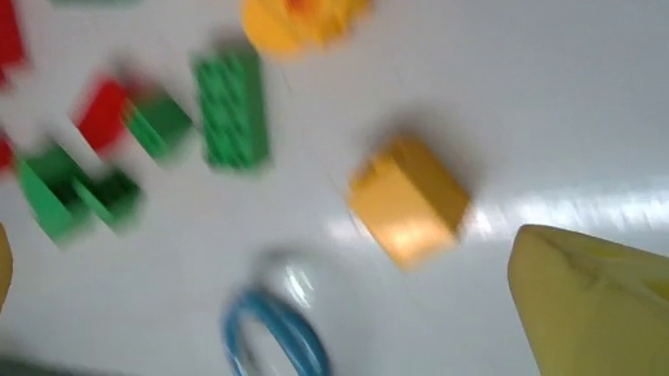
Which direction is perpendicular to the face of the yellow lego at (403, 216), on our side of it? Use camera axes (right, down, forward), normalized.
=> x=-0.44, y=0.34, z=-0.83
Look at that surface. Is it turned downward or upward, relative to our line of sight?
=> downward
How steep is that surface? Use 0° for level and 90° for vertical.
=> 4 degrees
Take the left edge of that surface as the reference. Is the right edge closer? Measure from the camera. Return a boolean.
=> true
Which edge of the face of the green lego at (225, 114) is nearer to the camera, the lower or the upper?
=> the upper edge
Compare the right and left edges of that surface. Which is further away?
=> the left edge
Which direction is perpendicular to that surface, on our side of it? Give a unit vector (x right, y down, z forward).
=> x=-0.45, y=0.37, z=-0.81
